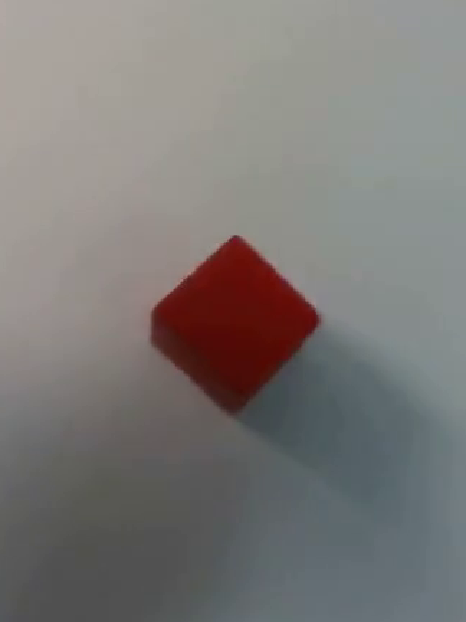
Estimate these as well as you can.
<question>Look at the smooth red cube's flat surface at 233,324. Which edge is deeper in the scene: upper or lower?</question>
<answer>upper</answer>
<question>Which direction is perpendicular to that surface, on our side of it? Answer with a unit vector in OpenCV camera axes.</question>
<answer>(0.11, -0.31, -0.95)</answer>
